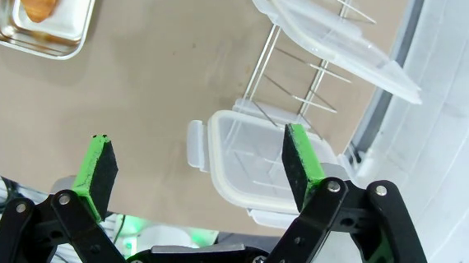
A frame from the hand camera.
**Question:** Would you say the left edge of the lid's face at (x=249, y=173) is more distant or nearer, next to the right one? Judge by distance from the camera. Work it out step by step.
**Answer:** Normal (right, down, forward): x=0.50, y=-0.71, z=-0.49
Result: nearer

